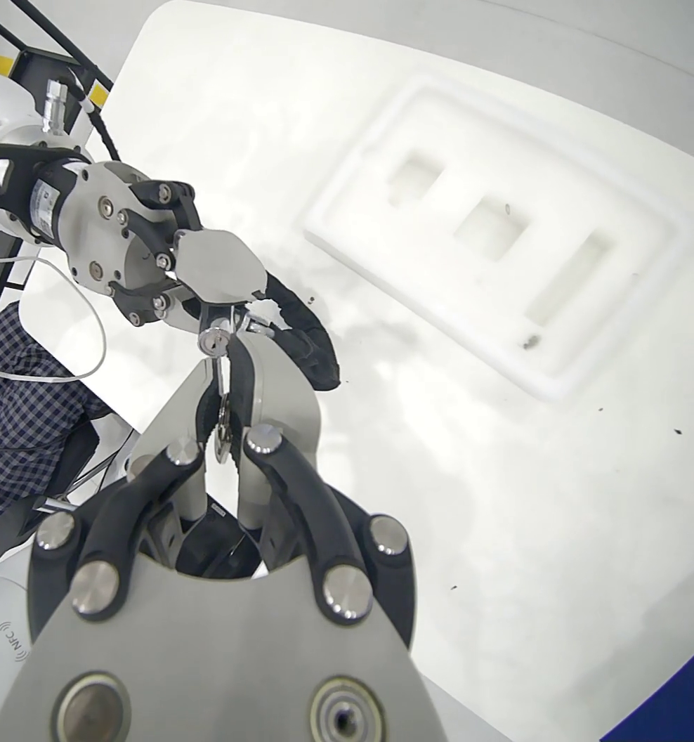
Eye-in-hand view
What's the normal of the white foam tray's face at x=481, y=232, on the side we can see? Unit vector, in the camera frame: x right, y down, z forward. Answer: x=-0.02, y=0.01, z=-1.00
